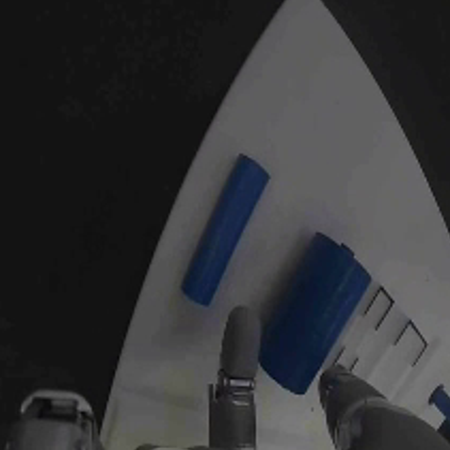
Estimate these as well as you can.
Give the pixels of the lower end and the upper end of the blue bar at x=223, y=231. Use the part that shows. x=193, y=300 and x=256, y=163
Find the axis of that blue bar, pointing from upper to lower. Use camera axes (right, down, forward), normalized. (-0.49, 0.87, 0.02)
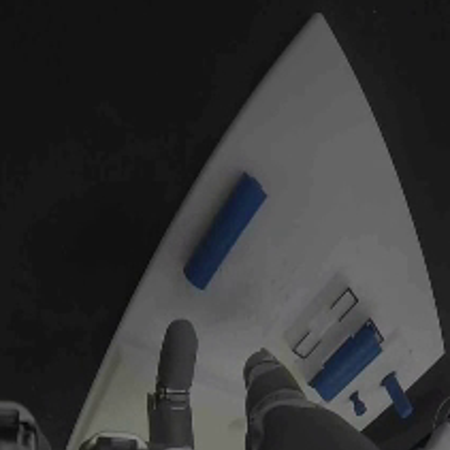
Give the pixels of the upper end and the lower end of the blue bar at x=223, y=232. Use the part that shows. x=257, y=182 and x=191, y=282
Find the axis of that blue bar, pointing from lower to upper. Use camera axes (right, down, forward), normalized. (0.62, -0.77, -0.15)
